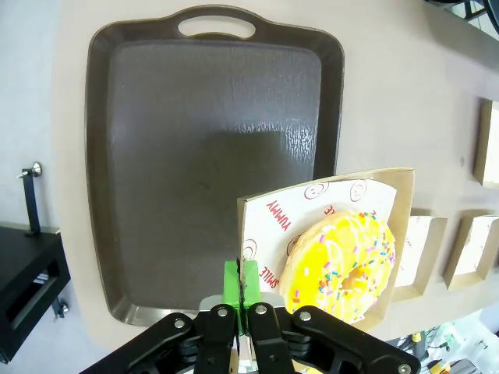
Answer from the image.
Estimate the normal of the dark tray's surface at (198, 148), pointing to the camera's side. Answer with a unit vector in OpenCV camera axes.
x=0.11, y=0.25, z=-0.96
